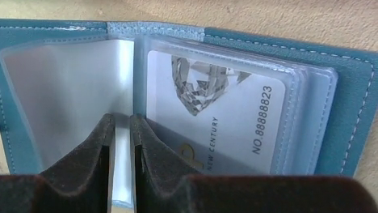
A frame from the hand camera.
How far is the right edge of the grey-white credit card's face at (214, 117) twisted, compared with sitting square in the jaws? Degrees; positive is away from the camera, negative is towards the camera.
-40
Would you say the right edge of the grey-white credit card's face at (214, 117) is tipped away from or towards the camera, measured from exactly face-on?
towards
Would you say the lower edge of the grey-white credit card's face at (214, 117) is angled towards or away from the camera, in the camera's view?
away
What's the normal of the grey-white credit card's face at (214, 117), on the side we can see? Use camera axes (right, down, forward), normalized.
x=-0.50, y=0.36, z=-0.79
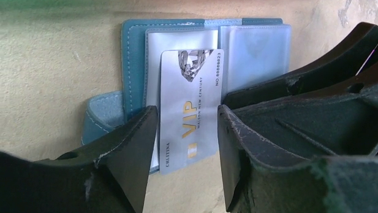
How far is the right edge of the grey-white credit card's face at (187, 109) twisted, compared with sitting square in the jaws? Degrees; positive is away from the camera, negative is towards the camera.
35
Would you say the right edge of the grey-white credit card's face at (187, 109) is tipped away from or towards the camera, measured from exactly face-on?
away
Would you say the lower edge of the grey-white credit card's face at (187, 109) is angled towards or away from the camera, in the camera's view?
away
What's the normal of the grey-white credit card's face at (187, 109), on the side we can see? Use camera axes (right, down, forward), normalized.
x=0.55, y=0.35, z=-0.76
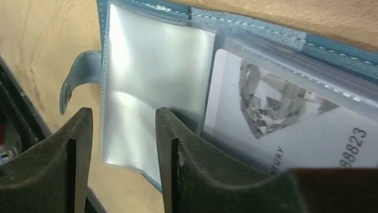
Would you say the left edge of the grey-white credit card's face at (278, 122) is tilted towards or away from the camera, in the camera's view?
away
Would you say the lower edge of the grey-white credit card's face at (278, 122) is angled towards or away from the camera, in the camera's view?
away
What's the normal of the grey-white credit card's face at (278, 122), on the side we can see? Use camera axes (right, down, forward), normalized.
x=-0.68, y=0.31, z=-0.66
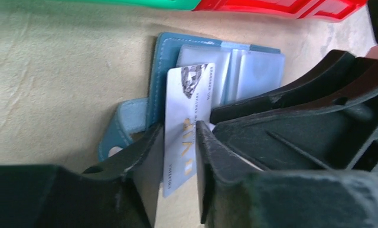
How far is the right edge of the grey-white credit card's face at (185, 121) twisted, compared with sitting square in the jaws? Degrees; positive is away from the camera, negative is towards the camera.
47
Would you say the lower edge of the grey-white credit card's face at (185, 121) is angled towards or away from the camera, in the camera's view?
away
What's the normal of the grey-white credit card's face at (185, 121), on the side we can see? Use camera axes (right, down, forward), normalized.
x=0.74, y=0.31, z=-0.60
